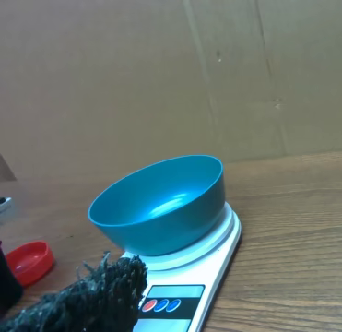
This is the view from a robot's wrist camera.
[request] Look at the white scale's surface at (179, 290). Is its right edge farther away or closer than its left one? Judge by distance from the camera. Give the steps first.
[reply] Normal (right, down, forward): x=-0.36, y=-0.83, z=-0.42
Result: Closer.
